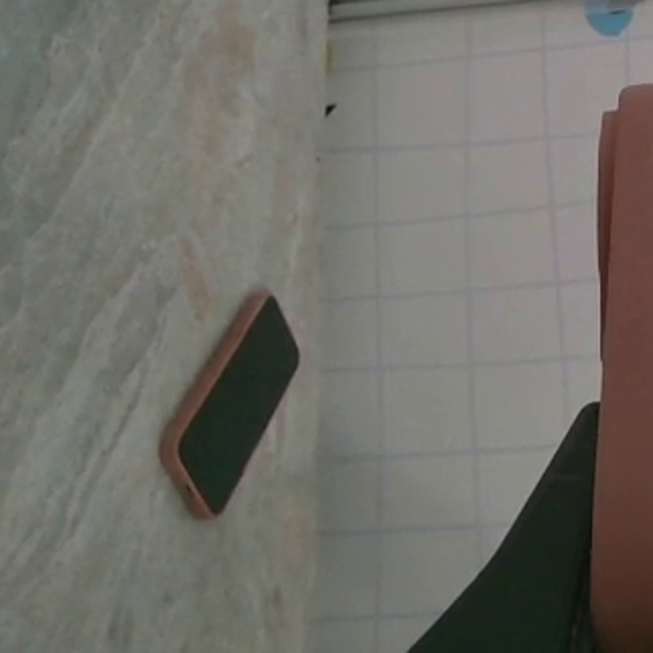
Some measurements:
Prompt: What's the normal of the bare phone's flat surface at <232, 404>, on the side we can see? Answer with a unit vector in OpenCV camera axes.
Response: (0.90, -0.04, -0.43)

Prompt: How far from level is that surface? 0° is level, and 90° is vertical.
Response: 1°

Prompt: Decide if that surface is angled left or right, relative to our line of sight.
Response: right

